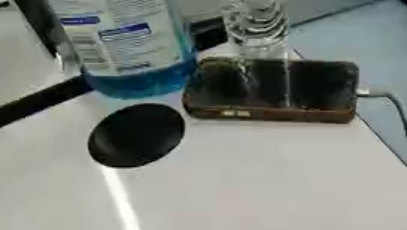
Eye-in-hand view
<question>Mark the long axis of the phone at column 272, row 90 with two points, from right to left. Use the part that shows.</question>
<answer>column 358, row 93 and column 180, row 88</answer>
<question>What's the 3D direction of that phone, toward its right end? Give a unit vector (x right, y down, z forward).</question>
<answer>(0.93, -0.07, -0.37)</answer>
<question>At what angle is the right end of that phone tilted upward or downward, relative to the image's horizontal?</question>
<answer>down by 2°</answer>
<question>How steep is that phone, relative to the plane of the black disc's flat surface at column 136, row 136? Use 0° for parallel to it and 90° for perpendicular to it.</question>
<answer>0°</answer>
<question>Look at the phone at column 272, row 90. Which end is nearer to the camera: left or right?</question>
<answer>right</answer>
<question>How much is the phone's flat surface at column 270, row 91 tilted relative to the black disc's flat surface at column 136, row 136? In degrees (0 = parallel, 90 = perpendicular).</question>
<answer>1°</answer>
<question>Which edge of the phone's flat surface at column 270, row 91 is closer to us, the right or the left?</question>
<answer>right</answer>
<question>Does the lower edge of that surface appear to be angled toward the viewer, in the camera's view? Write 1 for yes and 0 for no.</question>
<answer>1</answer>
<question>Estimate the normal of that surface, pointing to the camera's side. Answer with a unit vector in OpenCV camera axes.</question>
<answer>(-0.26, -0.81, -0.52)</answer>
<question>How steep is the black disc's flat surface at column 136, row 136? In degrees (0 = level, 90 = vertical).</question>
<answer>2°</answer>
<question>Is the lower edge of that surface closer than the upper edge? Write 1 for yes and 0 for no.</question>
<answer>1</answer>
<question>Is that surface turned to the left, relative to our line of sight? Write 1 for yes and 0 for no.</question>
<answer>1</answer>
